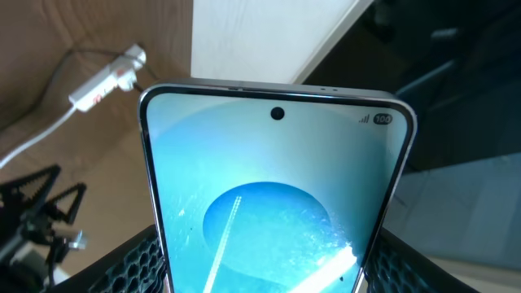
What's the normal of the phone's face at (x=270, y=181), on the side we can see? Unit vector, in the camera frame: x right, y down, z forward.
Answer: x=-0.04, y=0.45, z=-0.89
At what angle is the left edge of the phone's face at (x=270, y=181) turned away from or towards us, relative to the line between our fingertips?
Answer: away by 2°
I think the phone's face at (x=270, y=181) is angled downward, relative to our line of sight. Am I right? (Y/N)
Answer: Y
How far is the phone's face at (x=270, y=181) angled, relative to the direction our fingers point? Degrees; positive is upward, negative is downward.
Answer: -1
